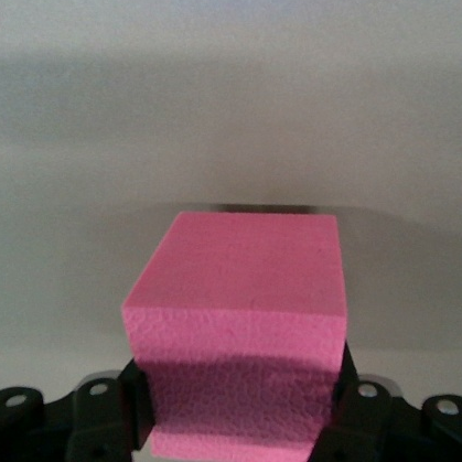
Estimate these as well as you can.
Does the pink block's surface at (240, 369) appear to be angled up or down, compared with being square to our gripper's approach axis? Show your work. Normal (right, down, forward): x=-0.16, y=0.45, z=-0.88
Fingers: x=0.10, y=-0.15, z=0.98
Result: down
